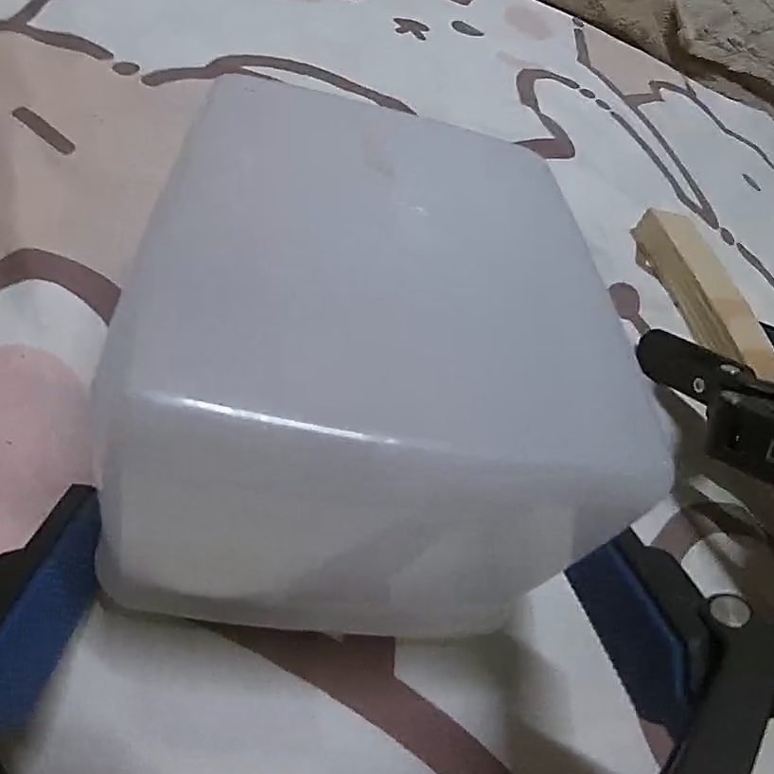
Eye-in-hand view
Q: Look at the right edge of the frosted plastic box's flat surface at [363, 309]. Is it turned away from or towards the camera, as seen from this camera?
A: away
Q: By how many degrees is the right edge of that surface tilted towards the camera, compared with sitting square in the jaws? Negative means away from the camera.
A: -12
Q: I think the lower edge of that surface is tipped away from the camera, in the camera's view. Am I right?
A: no
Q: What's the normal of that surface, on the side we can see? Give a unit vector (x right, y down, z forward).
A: (0.30, -0.56, -0.77)
